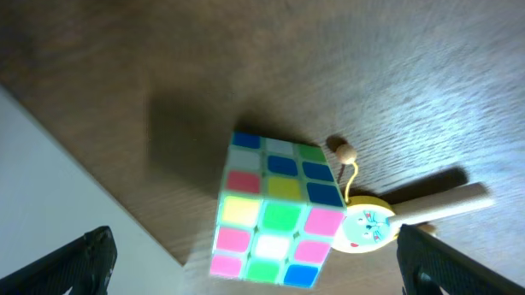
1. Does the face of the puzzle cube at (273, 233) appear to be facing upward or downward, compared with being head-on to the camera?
Down
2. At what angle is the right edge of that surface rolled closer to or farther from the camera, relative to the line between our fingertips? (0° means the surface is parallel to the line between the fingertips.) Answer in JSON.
{"direction": "closer", "degrees": 1}
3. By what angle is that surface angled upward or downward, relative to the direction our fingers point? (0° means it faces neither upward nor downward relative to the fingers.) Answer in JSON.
{"direction": "down", "degrees": 3}
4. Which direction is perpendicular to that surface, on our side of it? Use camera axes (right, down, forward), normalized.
[0.03, 0.49, -0.87]
